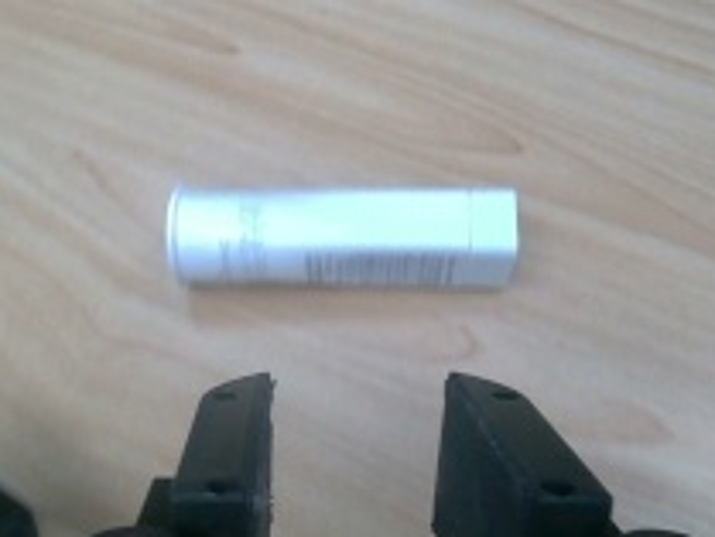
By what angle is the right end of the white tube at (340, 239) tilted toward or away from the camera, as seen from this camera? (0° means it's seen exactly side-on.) toward the camera by 2 degrees
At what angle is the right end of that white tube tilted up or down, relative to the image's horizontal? 0 degrees
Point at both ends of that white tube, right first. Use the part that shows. (519, 239) and (166, 239)
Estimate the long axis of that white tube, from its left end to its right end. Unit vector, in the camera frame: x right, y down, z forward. [1.00, 0.01, -0.01]
